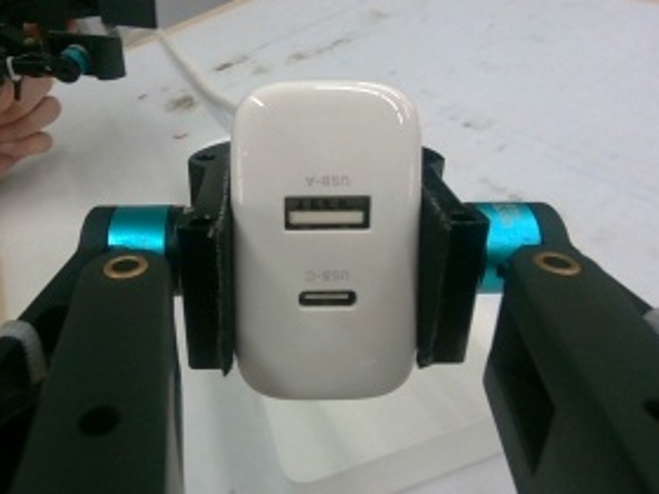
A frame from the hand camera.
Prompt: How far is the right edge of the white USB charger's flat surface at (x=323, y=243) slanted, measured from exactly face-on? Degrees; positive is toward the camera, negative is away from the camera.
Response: -4

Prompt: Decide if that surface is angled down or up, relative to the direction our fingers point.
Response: up

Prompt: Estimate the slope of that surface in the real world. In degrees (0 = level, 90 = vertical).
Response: 58 degrees

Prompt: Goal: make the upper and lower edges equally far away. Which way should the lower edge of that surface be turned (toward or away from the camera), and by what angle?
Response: turn it toward the camera by 11 degrees

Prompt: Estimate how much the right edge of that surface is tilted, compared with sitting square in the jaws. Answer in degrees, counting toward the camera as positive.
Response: 3

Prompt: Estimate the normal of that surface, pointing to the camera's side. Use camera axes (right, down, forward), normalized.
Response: [0.07, 0.20, -0.98]

